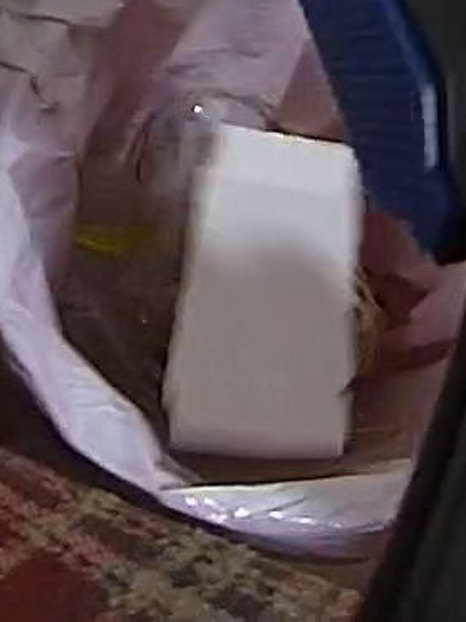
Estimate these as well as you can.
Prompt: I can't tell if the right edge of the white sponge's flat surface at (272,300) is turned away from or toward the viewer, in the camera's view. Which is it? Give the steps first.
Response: Normal (right, down, forward): [0.36, -0.09, -0.93]
Result: away from the viewer

